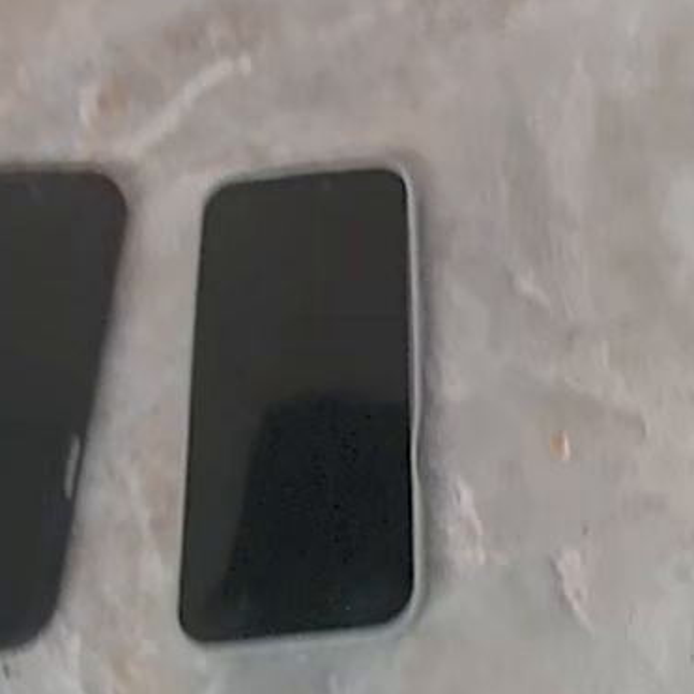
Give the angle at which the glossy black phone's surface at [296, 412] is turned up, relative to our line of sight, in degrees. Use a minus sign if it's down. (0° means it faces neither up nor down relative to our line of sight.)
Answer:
18
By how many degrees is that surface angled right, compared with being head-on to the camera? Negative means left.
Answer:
-17
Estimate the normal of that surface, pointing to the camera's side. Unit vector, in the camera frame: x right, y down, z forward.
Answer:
x=-0.24, y=-0.35, z=-0.91
